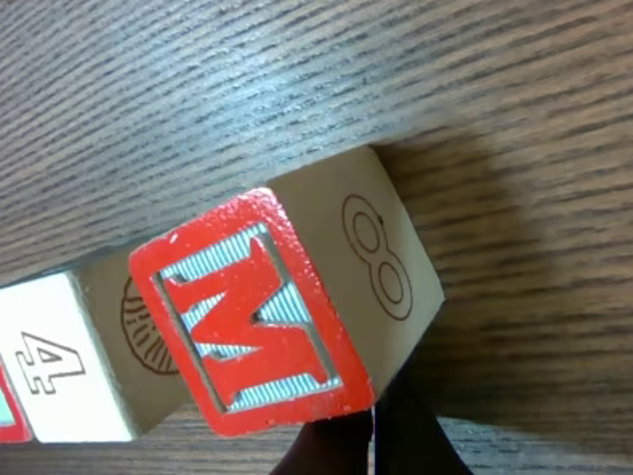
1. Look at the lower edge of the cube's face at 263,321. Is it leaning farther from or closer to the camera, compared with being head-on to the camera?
Farther from the camera
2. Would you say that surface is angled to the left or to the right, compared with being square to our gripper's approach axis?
To the left
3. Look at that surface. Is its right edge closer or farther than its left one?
Closer
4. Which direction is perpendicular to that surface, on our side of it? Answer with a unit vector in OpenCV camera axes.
x=-0.43, y=0.29, z=-0.86
